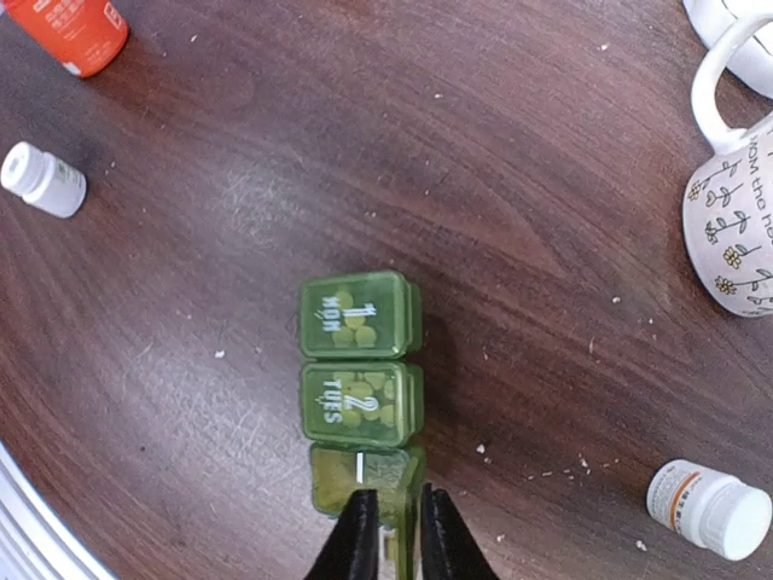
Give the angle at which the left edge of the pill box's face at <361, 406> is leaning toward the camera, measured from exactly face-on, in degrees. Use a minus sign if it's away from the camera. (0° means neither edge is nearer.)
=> -23
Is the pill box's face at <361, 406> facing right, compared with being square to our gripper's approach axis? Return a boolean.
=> false
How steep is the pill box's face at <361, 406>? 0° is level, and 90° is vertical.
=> 17 deg
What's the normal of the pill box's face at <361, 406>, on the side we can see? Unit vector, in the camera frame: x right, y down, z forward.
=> [-0.34, -0.23, -0.91]
